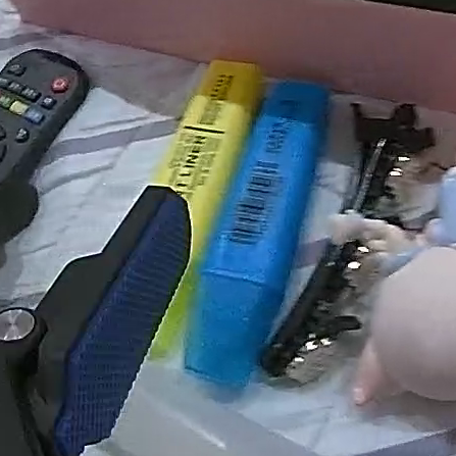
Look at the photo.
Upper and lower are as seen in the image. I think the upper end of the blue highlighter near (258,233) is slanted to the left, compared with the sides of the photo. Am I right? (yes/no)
no
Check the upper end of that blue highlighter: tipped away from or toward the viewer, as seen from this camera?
away from the viewer
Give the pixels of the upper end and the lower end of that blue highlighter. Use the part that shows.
(306,81) and (212,384)
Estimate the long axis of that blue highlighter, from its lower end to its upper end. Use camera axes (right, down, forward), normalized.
x=0.31, y=-0.88, z=0.36
